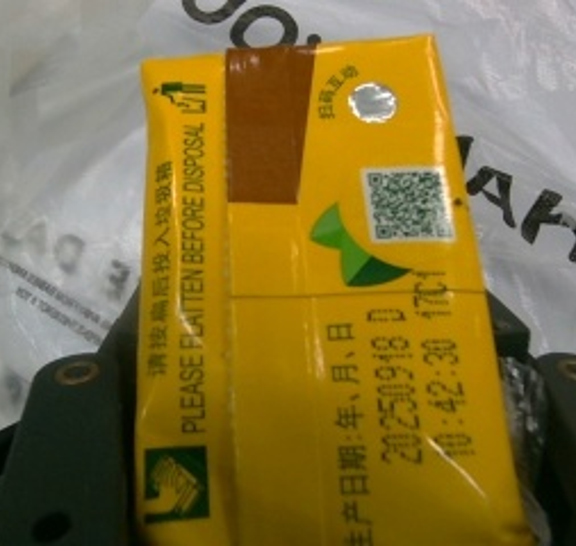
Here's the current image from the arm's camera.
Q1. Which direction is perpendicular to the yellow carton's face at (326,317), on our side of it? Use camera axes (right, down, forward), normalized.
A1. (-0.03, -0.28, -0.96)

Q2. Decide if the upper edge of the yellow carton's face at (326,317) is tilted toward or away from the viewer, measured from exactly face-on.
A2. Away

